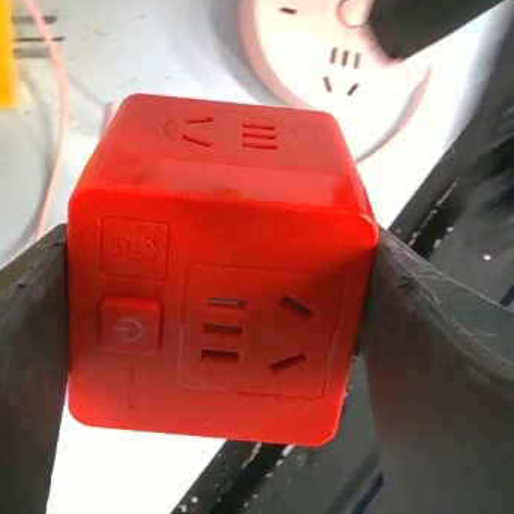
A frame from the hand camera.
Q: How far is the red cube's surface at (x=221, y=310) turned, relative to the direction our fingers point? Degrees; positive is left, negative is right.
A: -1
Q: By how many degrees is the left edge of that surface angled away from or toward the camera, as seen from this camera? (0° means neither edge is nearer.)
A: 0°
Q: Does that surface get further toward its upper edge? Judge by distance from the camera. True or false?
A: false
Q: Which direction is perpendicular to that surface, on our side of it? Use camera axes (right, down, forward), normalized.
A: (0.05, 0.46, -0.88)
